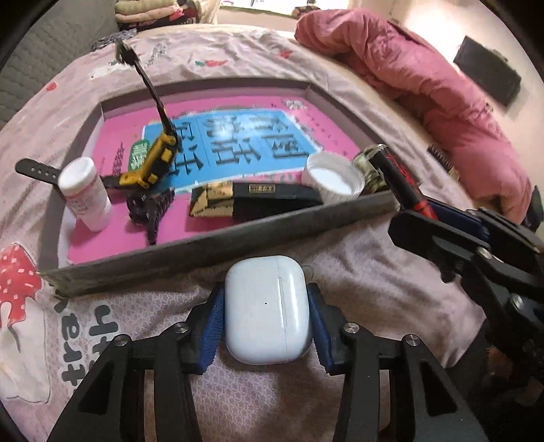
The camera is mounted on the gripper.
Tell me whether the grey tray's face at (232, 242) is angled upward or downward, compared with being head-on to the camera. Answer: downward
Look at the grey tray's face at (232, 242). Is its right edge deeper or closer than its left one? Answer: deeper
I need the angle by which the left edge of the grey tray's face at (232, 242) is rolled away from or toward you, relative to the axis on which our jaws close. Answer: toward me by 22°
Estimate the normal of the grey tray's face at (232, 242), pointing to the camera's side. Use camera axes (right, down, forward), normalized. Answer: [0.37, 0.81, -0.45]
